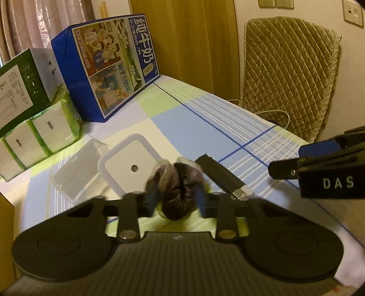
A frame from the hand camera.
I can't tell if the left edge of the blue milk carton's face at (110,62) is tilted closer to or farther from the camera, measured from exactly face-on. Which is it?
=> closer
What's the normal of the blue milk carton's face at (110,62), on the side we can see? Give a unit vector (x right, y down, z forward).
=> x=0.92, y=0.12, z=-0.38
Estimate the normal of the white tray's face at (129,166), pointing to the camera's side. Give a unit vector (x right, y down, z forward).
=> x=0.39, y=-0.30, z=-0.87
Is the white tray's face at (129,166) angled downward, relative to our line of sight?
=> no
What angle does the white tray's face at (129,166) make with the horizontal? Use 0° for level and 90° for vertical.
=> 42 degrees
